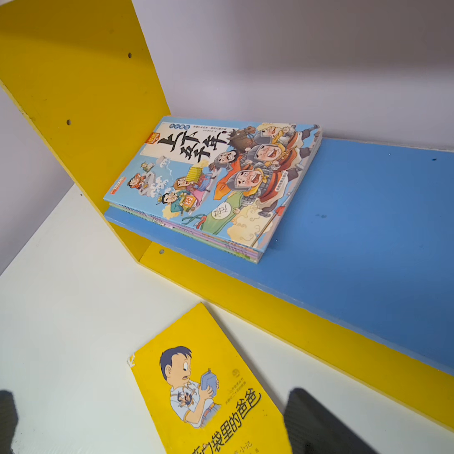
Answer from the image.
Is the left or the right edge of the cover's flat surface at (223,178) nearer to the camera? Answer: Right
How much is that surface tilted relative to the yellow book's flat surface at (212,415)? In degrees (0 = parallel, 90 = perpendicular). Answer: 2 degrees
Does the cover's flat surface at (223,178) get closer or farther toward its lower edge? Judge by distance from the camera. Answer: Closer
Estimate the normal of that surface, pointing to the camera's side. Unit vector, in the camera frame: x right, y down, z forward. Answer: [-0.15, -0.59, -0.80]
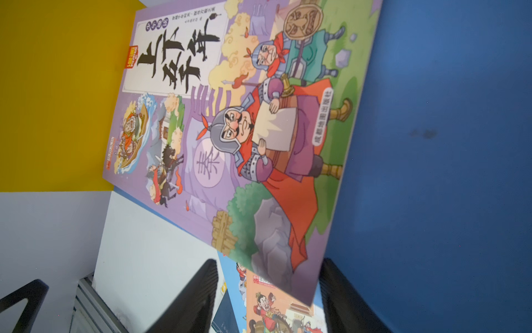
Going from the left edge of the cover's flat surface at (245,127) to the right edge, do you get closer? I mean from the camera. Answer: Yes
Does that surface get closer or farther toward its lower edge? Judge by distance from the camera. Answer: Closer
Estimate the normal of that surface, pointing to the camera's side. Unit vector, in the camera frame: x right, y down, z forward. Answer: [-0.47, -0.10, -0.88]
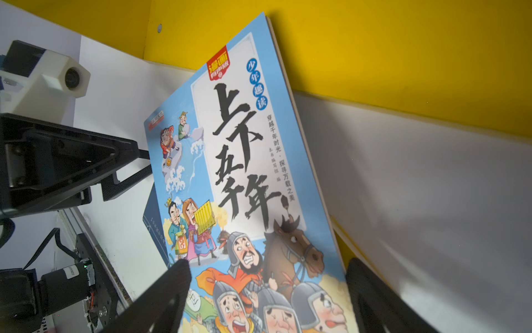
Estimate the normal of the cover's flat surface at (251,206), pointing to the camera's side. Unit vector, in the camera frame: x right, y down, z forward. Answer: [-0.53, 0.02, -0.85]
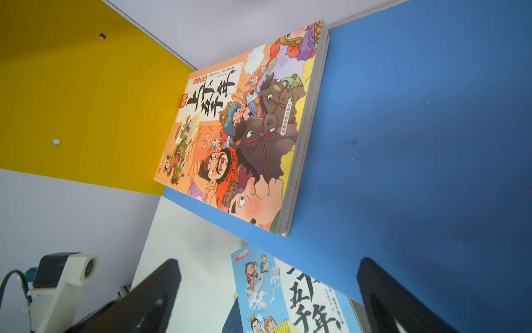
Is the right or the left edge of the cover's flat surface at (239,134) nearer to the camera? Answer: Right
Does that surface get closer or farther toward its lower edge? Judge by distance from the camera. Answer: Closer
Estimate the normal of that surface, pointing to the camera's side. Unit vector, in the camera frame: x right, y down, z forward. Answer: [-0.60, -0.26, -0.76]
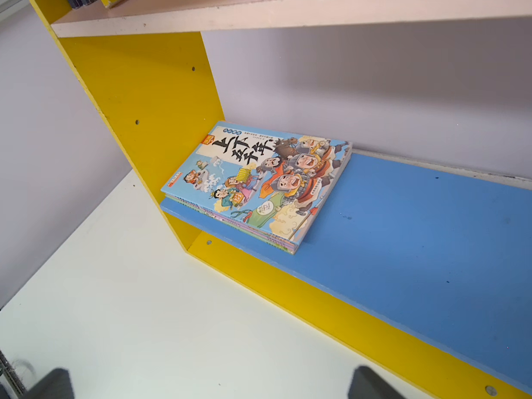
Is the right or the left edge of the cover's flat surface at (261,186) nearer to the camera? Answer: Right
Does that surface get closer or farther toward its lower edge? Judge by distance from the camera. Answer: Closer
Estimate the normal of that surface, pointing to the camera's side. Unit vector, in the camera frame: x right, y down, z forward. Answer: [-0.14, -0.66, -0.74]
